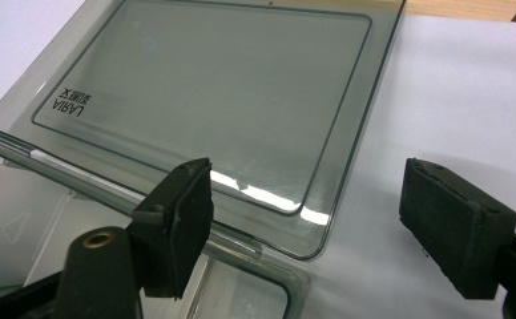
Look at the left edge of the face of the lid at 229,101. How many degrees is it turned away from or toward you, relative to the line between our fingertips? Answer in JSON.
{"direction": "away", "degrees": 14}
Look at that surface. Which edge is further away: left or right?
the left edge
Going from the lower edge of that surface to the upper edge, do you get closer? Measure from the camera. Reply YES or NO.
NO
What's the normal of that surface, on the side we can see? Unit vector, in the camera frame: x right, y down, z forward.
(-0.31, -0.32, -0.90)
